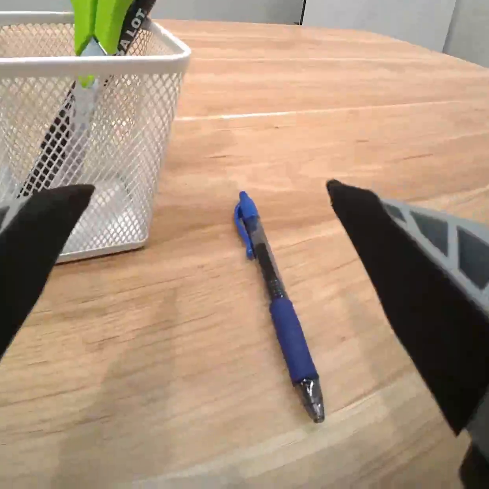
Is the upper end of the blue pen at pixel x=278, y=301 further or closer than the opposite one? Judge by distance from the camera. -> further
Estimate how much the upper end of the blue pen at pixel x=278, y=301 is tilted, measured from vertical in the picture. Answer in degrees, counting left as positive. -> 20
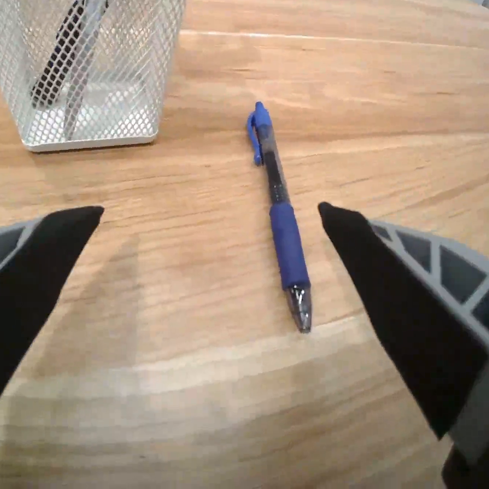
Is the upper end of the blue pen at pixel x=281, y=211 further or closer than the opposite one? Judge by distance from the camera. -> further
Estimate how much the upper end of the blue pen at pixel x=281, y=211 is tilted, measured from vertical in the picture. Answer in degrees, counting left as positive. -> 12
